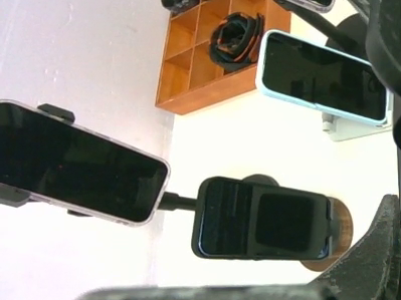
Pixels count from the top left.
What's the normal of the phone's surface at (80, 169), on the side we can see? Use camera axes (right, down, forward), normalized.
x=0.38, y=-0.23, z=-0.90
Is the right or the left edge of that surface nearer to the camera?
the left edge
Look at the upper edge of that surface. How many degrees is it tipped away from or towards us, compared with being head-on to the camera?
12° away from us
